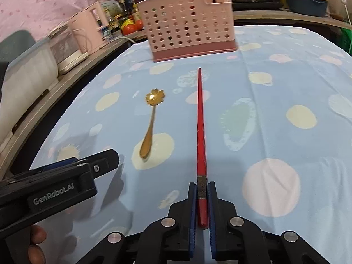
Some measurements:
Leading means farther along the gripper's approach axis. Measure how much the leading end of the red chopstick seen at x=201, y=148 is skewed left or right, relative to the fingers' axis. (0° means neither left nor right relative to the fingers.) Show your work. Ends: upper x=199, y=68; lower x=203, y=229
Axis, lower to upper (right, down, forward): (0.09, -0.67, 0.74)
Fingers: (0.15, -0.18, 0.97)
Result: left by 2°
